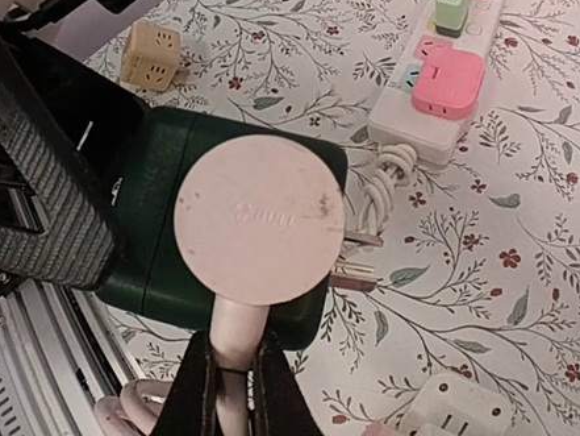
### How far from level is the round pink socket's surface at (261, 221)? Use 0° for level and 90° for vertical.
24°.

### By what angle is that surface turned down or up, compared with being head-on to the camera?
Up by 8°.

